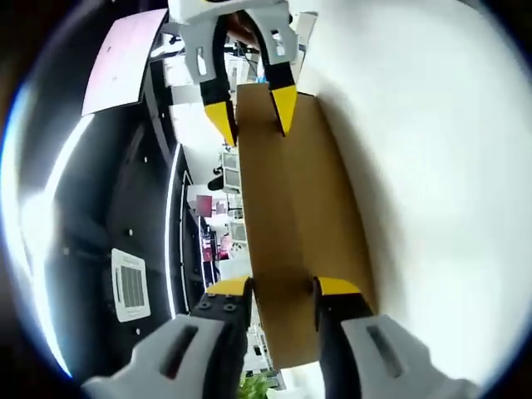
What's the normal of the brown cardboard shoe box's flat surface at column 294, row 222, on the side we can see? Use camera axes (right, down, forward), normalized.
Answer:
(0.21, -0.36, -0.91)
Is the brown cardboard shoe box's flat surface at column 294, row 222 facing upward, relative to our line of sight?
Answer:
yes
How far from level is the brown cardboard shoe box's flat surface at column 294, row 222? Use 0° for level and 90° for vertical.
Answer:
89°
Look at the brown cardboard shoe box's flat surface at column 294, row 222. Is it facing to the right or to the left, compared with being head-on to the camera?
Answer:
to the right
